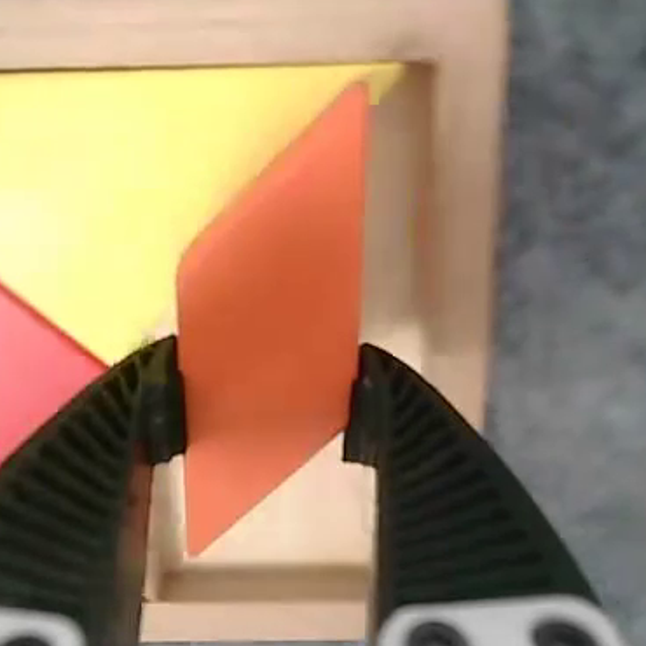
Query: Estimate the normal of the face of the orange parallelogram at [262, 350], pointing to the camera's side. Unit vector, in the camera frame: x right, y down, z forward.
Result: x=0.04, y=0.46, z=-0.89
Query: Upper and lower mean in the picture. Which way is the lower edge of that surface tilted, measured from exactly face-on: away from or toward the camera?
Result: Away.
